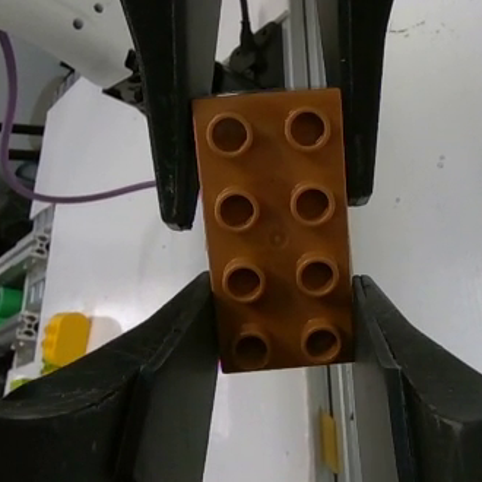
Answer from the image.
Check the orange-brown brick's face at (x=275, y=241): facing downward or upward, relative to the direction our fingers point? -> Up.
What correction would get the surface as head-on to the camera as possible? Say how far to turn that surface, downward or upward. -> Turn it up by 14 degrees.
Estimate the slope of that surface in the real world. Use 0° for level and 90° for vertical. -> 54 degrees.
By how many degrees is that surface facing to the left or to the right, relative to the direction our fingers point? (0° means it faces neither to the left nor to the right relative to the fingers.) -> Right by 3 degrees.
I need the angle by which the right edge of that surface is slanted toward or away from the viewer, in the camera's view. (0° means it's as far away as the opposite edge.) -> Toward by 1 degree.
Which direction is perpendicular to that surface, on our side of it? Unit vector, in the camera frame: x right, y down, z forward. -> [-0.08, 0.23, -0.97]
